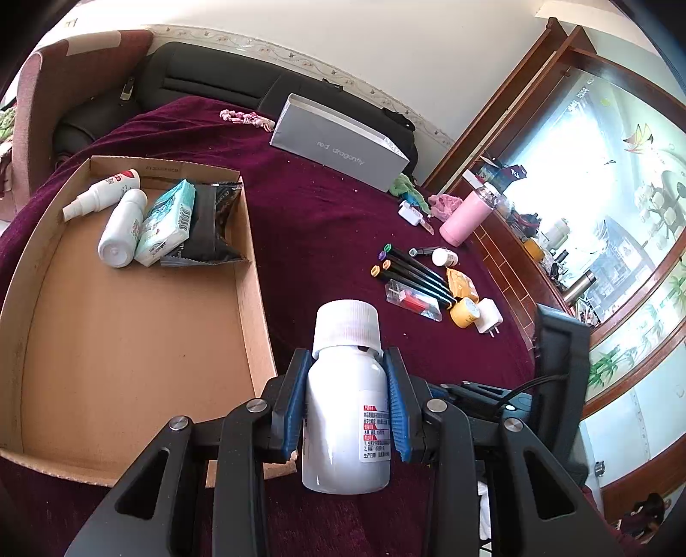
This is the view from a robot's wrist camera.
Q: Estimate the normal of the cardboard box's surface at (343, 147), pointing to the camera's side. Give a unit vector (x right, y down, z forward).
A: x=0.14, y=0.73, z=-0.67
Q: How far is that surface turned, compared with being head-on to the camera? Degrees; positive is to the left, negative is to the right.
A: -9
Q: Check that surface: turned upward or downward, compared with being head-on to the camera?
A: downward
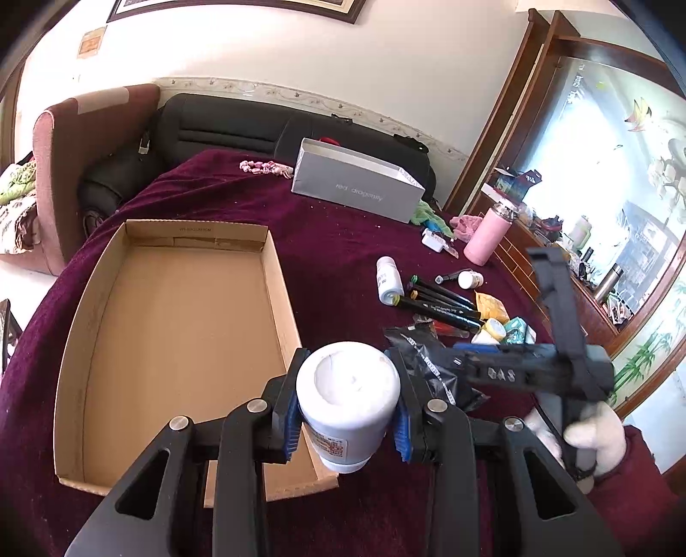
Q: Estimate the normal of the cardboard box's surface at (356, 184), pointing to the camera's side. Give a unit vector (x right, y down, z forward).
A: x=0.12, y=0.65, z=-0.75
